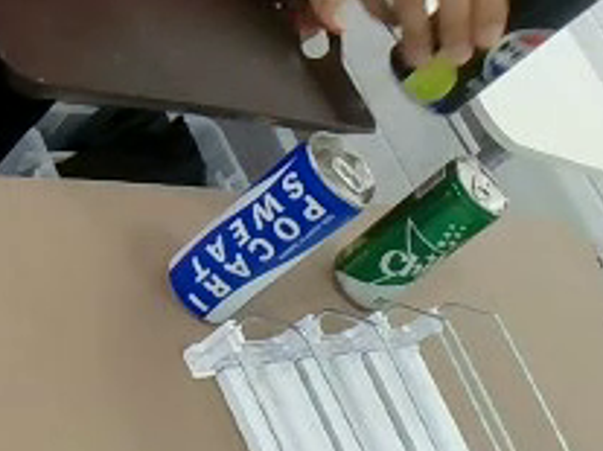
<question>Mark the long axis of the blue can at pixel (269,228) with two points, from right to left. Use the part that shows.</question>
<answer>(358,155) and (181,303)</answer>
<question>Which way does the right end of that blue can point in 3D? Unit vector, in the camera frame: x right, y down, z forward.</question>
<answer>x=0.69, y=-0.57, z=-0.44</answer>
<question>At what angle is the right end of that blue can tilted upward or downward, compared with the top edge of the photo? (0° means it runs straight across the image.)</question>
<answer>up by 40 degrees</answer>
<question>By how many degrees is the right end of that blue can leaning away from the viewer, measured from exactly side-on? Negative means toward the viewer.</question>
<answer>-28</answer>
